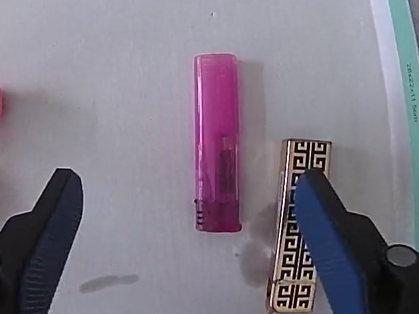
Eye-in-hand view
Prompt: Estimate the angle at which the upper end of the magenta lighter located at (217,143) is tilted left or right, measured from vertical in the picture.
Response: 0°

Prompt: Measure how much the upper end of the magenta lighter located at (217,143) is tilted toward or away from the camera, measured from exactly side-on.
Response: away by 2°

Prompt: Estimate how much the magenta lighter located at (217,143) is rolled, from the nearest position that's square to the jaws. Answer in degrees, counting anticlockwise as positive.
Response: -1

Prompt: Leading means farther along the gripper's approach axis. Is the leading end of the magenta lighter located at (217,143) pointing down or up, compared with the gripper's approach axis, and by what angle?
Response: up by 63°

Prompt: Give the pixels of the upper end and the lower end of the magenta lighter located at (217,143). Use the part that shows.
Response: (217,53) and (216,232)

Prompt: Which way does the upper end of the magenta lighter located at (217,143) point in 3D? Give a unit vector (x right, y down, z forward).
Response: (0.01, -1.00, 0.01)

